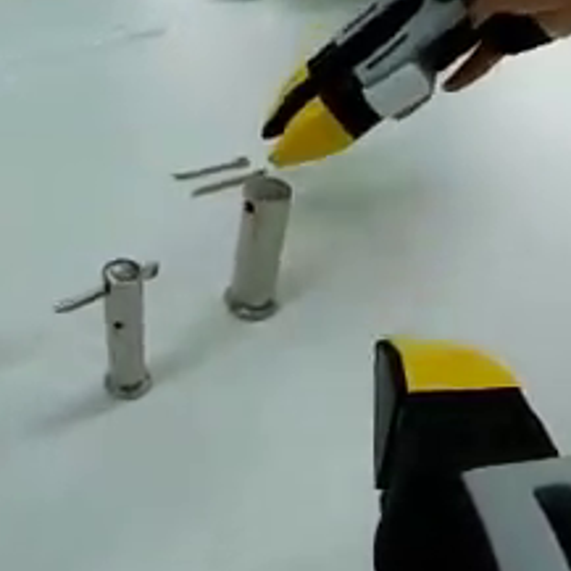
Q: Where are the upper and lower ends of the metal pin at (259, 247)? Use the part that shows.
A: (269, 175) and (248, 320)
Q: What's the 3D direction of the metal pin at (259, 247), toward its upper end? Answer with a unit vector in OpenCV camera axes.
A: (0.13, -0.74, -0.66)
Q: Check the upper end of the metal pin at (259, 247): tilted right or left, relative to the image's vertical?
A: right
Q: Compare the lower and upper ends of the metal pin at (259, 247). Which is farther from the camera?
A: the lower end
